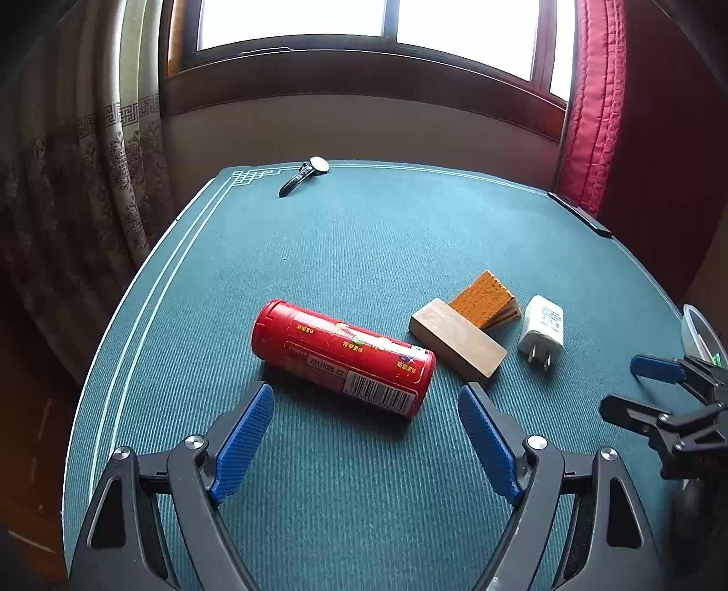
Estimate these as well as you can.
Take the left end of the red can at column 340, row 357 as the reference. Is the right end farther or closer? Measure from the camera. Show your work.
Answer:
Ends: right column 427, row 389; left column 255, row 322
Axis, left to right (right, down, forward): (0.93, 0.30, -0.22)
Result: closer
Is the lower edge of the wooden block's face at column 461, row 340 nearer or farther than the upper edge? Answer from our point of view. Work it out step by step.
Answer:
Normal (right, down, forward): (0.07, -0.74, -0.67)
Result: nearer
